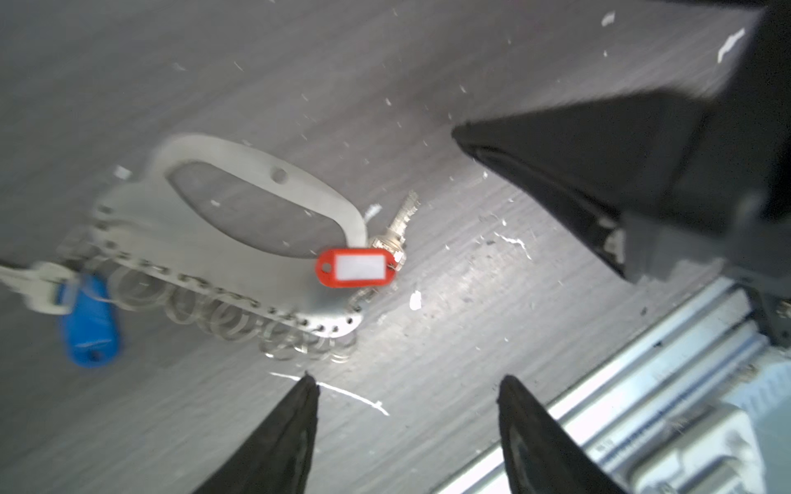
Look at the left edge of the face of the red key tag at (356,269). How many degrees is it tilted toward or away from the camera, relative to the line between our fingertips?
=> Toward by 11 degrees.
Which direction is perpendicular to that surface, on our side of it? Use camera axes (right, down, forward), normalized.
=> (0.16, 0.03, -0.99)
